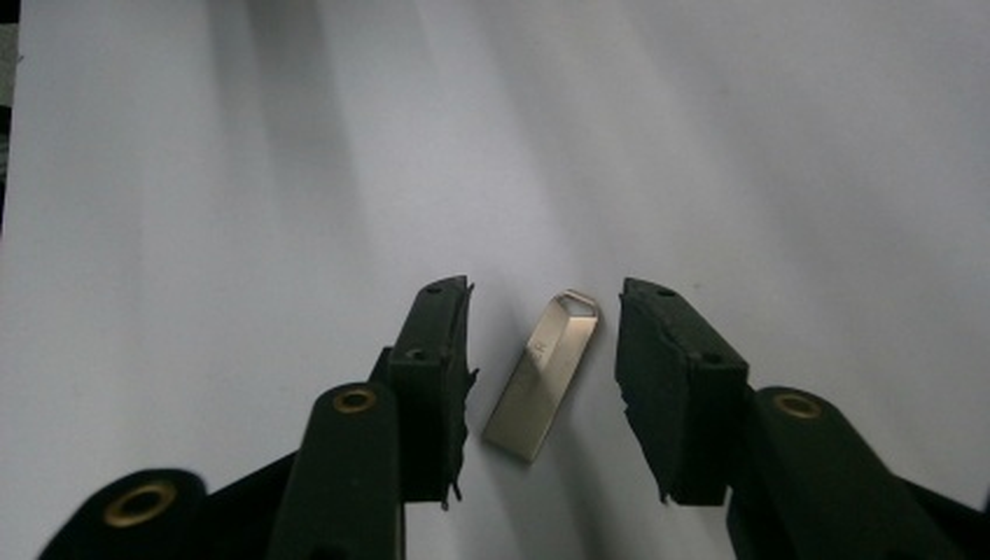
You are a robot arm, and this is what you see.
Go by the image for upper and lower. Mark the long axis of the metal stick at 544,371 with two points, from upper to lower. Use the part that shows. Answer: 580,293 and 507,453
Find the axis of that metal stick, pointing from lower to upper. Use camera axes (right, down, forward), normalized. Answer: x=0.44, y=-0.82, z=0.38
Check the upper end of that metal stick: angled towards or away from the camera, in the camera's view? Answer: Away from the camera
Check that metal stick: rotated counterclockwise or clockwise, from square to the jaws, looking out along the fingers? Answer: Clockwise
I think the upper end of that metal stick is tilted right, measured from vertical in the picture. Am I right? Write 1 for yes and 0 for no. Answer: 1
